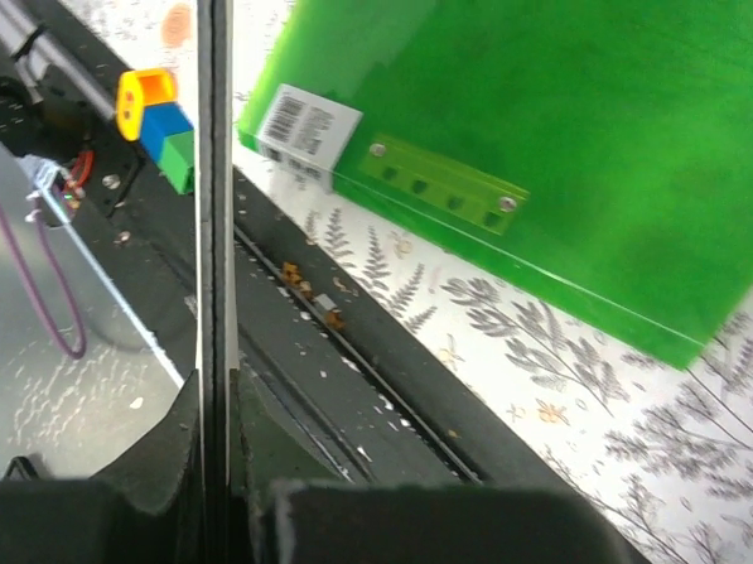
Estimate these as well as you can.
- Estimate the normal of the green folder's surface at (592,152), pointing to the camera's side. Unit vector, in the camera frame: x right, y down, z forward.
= [-0.36, -0.09, -0.93]
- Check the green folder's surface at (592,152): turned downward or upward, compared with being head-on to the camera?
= Upward.
